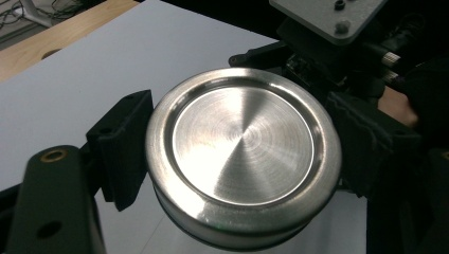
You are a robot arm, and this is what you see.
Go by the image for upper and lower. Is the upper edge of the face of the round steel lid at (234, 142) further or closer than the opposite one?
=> Further
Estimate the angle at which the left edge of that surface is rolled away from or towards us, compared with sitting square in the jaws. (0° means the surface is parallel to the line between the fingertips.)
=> Towards us by 1°
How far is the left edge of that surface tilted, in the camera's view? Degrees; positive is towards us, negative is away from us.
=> 4
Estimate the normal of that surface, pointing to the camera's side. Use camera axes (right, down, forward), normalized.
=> x=0.03, y=-0.49, z=-0.87
